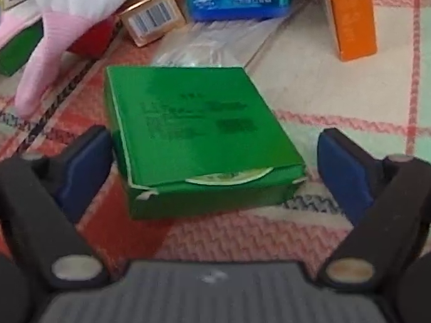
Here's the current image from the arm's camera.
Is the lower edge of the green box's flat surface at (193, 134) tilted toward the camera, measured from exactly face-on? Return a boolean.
true
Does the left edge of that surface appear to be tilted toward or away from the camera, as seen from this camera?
toward
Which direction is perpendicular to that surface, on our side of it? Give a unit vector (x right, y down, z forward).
x=0.18, y=-0.68, z=-0.71
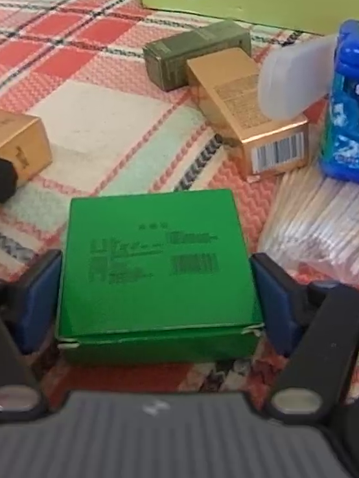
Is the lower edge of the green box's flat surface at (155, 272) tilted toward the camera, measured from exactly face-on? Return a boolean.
true
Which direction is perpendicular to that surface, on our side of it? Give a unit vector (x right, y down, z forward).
x=-0.04, y=-0.63, z=-0.78
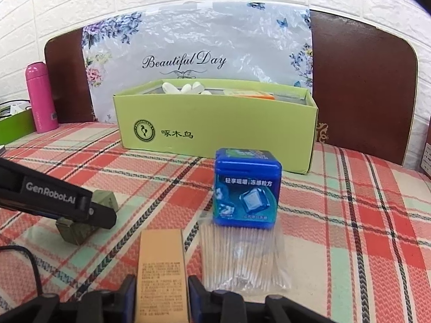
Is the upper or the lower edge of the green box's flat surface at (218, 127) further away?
lower
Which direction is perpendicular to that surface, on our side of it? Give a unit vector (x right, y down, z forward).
x=-0.29, y=0.43, z=-0.85
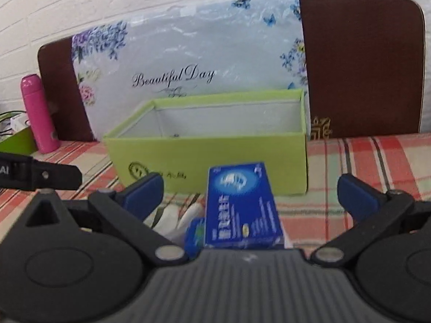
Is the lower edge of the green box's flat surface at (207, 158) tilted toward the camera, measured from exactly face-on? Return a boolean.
false
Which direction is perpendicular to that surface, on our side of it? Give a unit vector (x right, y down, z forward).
x=-0.27, y=0.56, z=-0.78
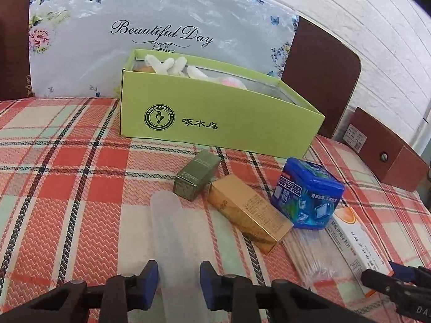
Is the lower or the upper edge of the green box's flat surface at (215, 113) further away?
lower
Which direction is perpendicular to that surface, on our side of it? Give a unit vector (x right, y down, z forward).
x=0.20, y=0.62, z=-0.76
